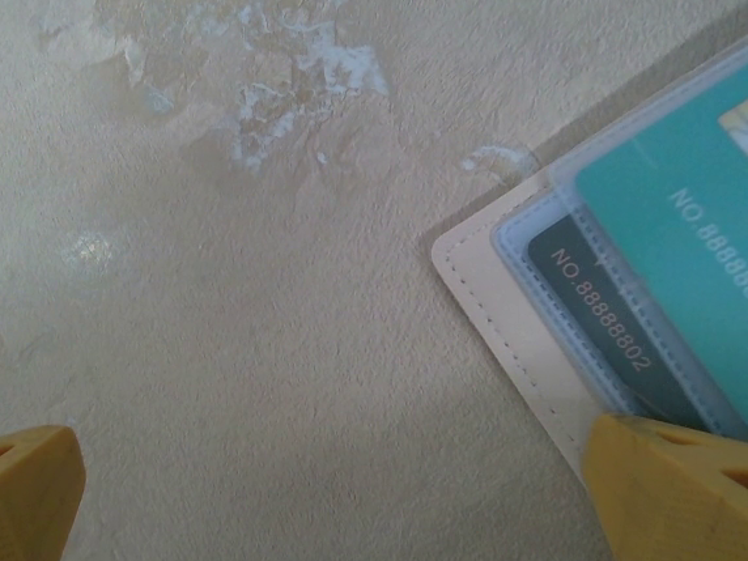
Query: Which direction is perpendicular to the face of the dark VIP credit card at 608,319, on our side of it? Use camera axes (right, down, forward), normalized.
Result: (-0.26, -0.08, -0.96)
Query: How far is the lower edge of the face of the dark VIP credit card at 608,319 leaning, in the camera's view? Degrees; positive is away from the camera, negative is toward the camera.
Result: -1
